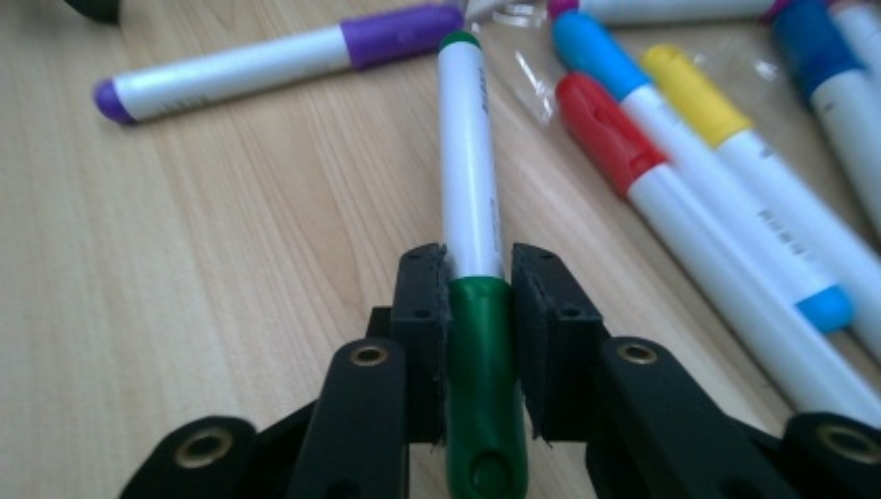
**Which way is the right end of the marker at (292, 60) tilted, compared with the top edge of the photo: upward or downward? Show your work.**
Ends: right (462, 22); left (96, 105)
Result: upward

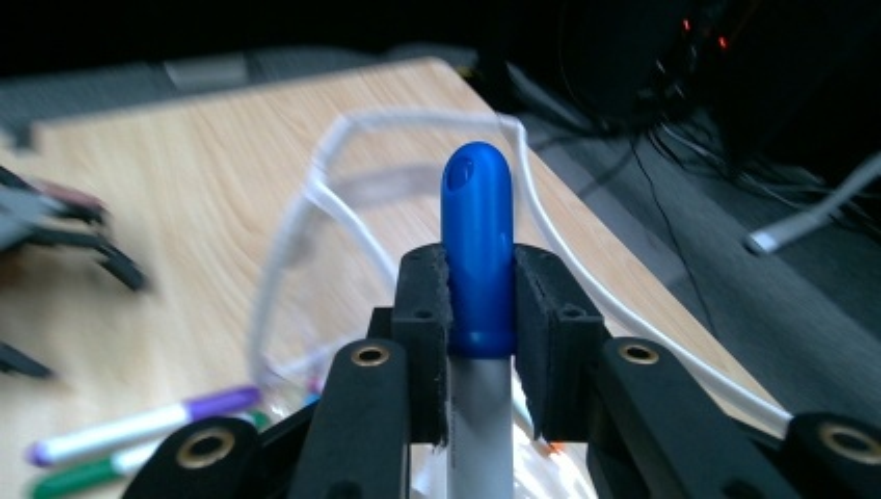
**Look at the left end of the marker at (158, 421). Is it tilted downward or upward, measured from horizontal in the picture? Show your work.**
Ends: left (26, 461); right (258, 392)
Result: downward

